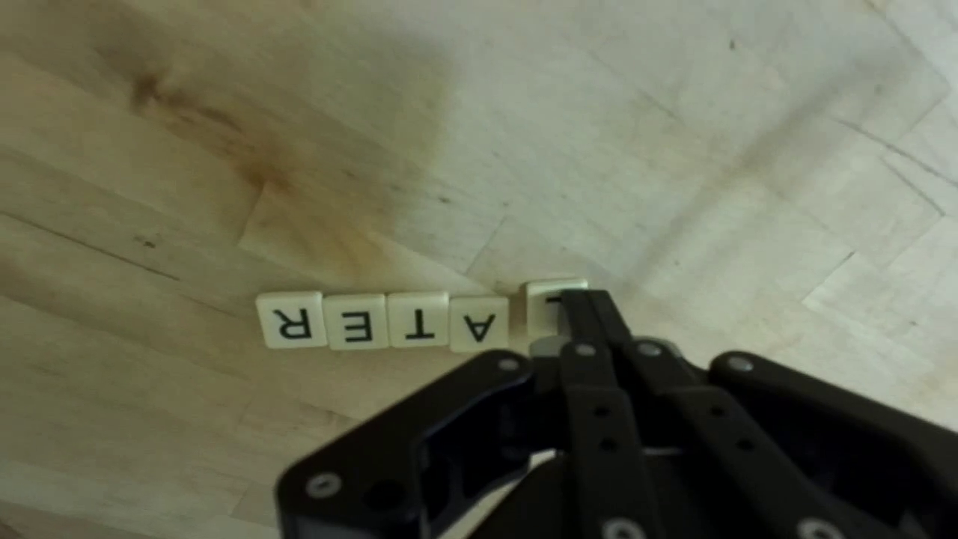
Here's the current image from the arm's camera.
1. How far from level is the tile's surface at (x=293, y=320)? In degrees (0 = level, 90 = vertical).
2 deg.
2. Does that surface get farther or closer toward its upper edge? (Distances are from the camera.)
Closer.
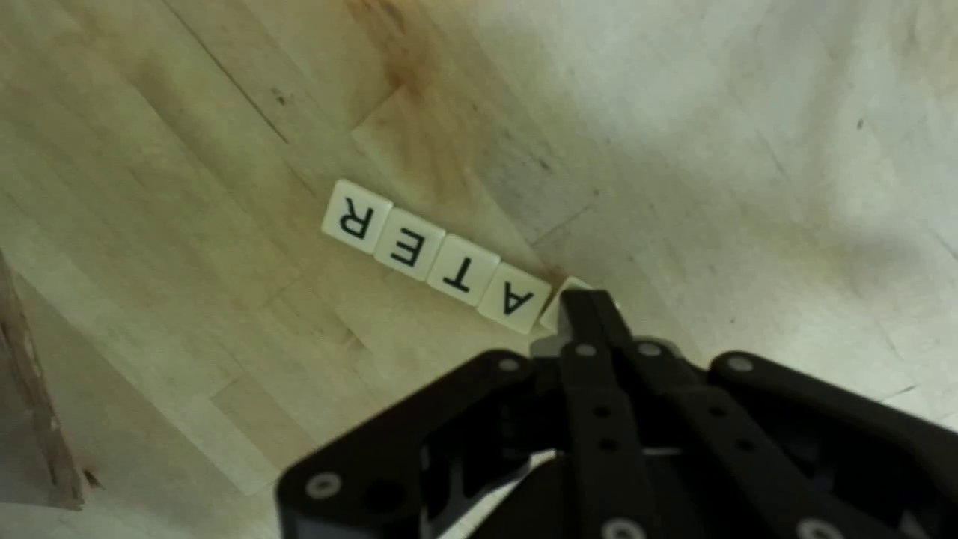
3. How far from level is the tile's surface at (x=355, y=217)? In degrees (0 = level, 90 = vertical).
2 deg.
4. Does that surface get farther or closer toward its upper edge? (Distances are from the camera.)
Closer.
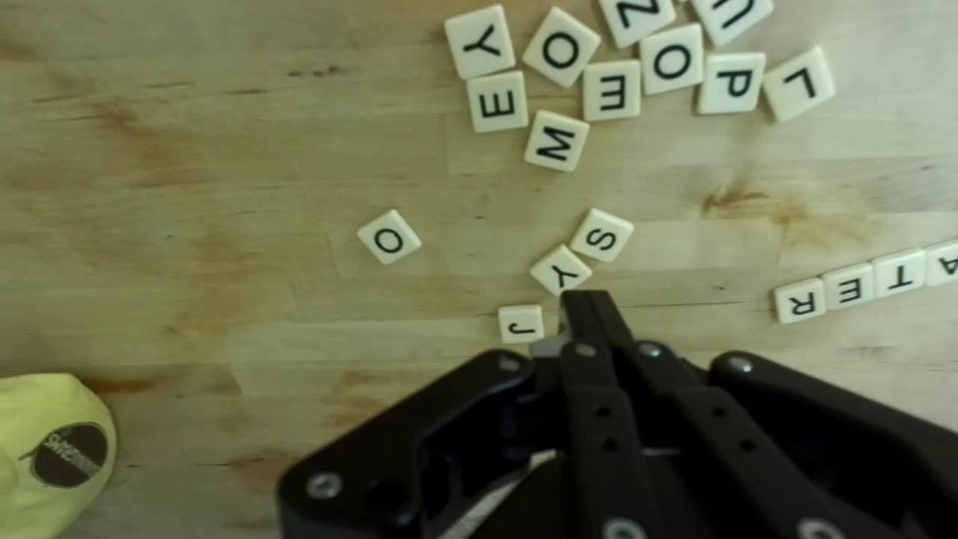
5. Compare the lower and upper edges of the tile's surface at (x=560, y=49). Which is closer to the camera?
Upper.
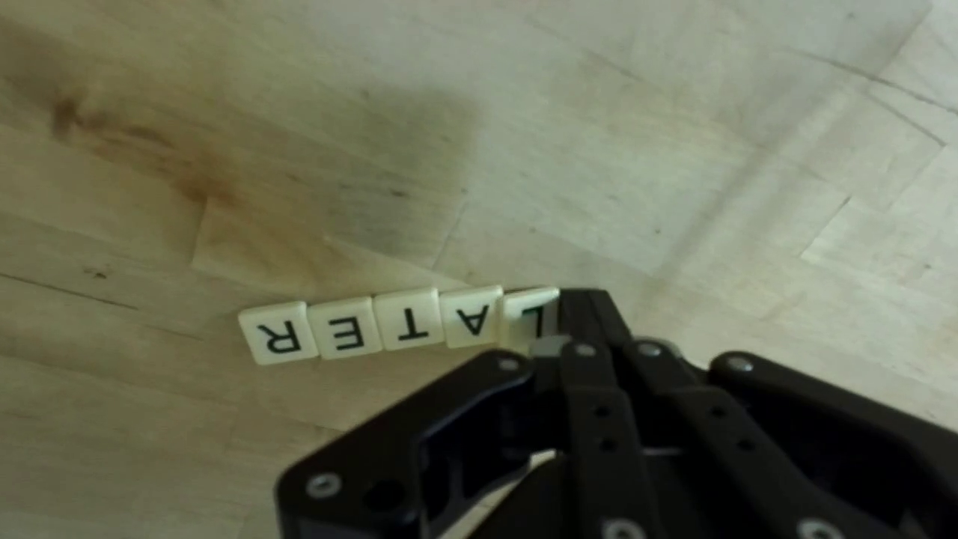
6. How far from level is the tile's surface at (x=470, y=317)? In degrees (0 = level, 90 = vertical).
4 deg.
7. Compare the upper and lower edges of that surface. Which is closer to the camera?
Upper.
